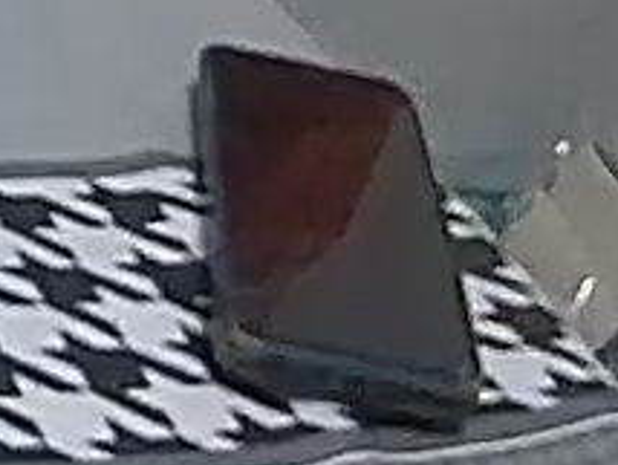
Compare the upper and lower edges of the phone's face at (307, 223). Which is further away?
The upper edge
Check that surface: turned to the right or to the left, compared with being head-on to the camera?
To the right
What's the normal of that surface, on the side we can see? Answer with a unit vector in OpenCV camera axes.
[0.29, -0.83, -0.48]
